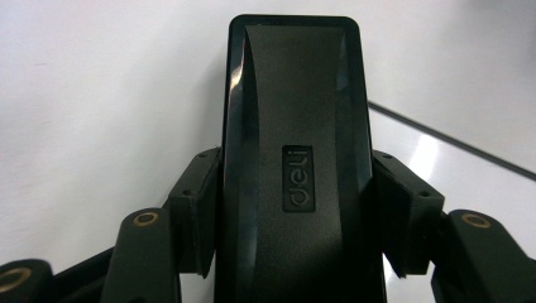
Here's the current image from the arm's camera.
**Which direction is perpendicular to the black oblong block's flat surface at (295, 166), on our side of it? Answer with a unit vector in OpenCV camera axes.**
[0.02, -0.26, -0.96]

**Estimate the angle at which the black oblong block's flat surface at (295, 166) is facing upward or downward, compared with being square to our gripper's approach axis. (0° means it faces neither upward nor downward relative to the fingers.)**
33° up

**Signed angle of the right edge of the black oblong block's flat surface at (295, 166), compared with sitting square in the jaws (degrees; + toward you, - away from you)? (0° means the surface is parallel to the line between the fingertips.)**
-1

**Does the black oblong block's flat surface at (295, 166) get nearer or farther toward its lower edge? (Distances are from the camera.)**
nearer

